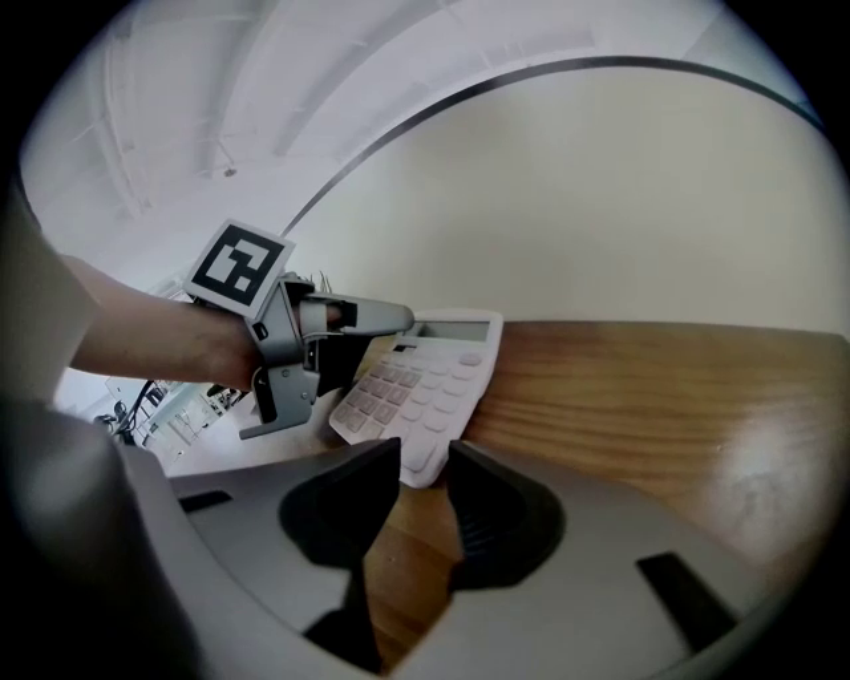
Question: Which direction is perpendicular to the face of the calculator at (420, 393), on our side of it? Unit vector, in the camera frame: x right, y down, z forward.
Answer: x=-0.41, y=-0.67, z=-0.62

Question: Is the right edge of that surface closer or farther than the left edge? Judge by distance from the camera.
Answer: closer

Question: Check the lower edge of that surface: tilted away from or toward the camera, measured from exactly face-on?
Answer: toward

